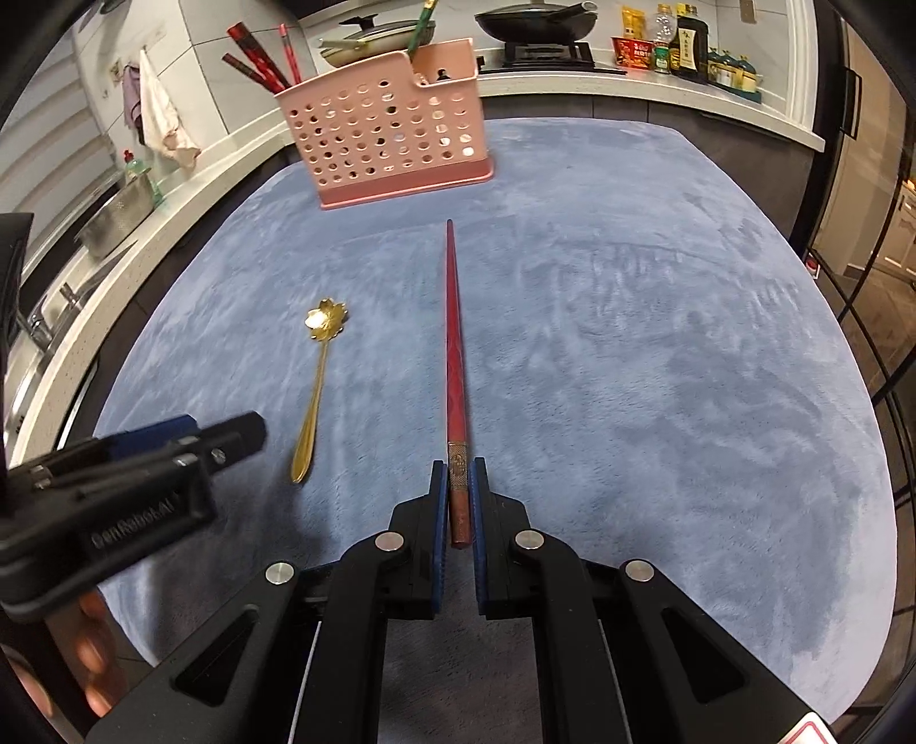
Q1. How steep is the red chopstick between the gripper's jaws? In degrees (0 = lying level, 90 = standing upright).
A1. 7 degrees

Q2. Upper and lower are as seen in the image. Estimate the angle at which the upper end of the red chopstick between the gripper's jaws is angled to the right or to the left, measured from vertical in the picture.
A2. left by 2 degrees

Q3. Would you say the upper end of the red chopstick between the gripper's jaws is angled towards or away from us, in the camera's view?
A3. away

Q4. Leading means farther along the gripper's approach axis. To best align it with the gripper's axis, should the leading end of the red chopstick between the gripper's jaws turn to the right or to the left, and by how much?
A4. turn it right by 3 degrees

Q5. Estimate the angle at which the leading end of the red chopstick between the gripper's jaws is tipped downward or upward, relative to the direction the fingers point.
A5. up by 34 degrees

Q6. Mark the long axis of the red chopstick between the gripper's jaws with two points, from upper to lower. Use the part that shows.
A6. x=449, y=220 and x=462, y=548

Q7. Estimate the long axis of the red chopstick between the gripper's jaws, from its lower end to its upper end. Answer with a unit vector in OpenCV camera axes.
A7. [-0.03, -0.73, 0.68]

